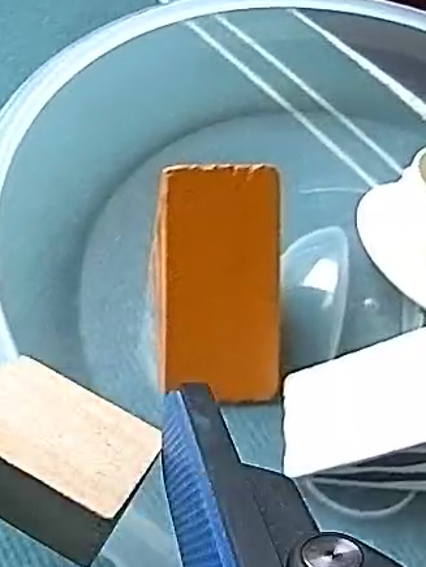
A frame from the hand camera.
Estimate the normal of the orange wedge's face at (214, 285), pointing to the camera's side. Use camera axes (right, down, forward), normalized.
x=0.21, y=0.12, z=-0.97
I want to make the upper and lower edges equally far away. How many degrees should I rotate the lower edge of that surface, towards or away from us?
turn it 7 degrees towards us
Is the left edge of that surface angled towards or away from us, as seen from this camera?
towards
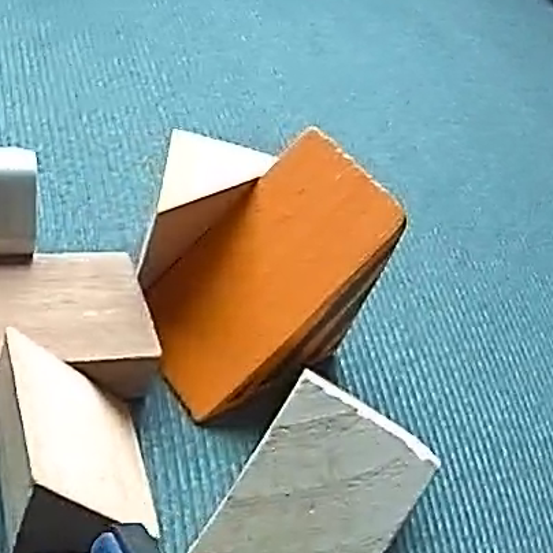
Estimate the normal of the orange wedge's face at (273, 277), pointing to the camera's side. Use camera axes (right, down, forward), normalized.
x=-0.27, y=-0.30, z=-0.92
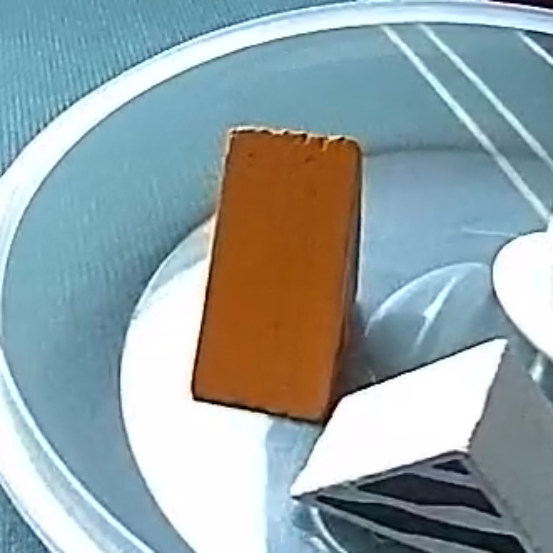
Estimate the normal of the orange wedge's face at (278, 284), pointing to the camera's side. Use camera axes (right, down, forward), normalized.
x=-0.15, y=-0.11, z=-0.98
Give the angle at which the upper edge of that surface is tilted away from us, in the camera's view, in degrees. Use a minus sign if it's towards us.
6
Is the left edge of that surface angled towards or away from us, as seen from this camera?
away
